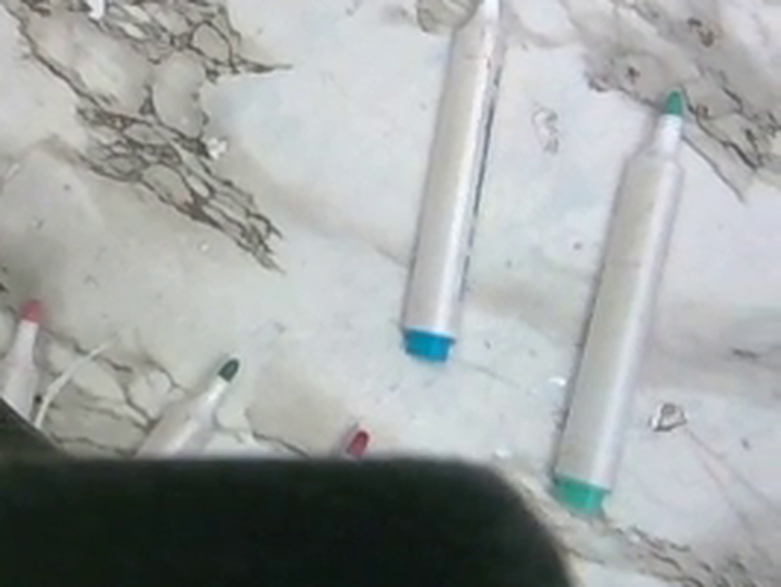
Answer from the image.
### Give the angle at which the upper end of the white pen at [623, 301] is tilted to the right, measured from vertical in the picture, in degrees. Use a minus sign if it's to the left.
13

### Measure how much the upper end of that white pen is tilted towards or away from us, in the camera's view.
7° away

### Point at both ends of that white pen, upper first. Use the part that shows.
[671, 94] and [574, 509]

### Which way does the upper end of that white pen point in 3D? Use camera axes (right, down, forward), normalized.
(0.26, -0.96, 0.09)

